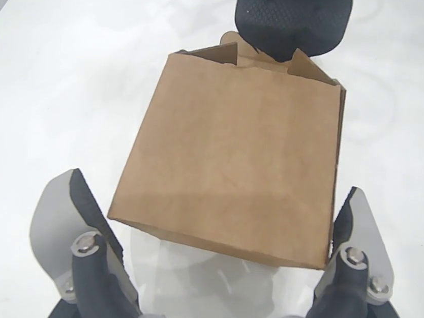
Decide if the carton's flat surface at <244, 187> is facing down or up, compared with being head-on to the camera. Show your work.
Normal (right, down, forward): x=0.03, y=-0.36, z=-0.93
Result: Up

